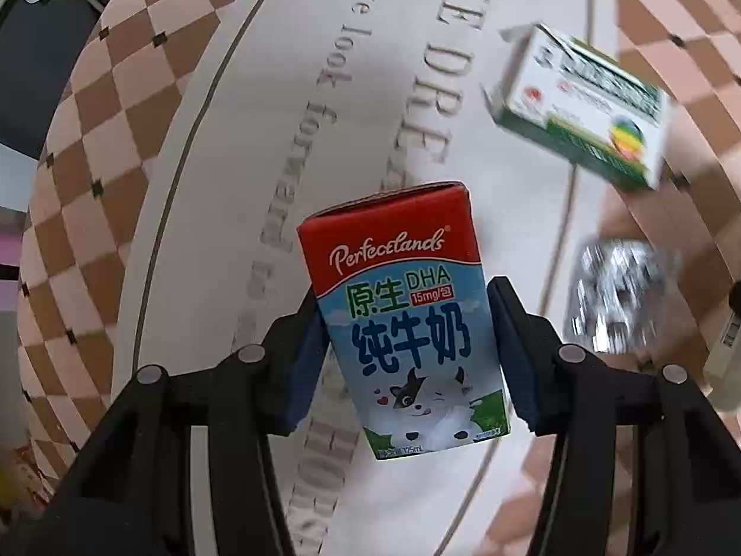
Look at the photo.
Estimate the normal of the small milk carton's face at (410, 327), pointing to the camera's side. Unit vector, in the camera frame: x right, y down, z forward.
(-0.10, 0.24, -0.97)
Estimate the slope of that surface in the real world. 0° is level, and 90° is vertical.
12°
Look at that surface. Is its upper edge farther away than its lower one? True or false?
false
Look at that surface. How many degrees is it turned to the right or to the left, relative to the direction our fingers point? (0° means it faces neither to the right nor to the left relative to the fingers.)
0°
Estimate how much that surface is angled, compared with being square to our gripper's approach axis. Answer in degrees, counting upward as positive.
15
